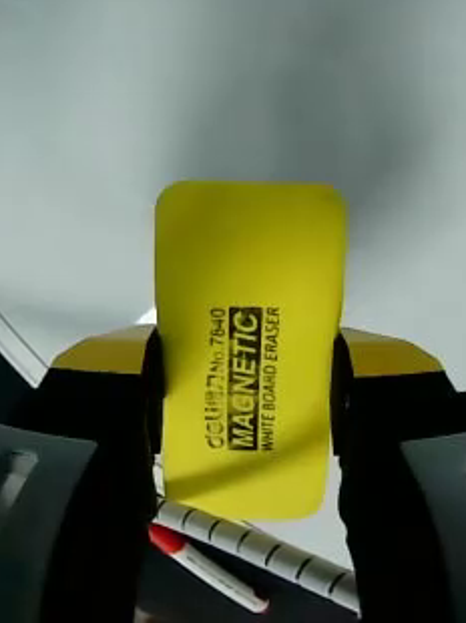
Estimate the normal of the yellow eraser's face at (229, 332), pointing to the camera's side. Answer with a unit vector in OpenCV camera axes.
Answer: (-0.03, 0.16, -0.99)
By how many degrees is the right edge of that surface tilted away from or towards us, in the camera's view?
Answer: 2° towards us
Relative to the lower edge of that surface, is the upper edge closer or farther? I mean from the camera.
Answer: closer
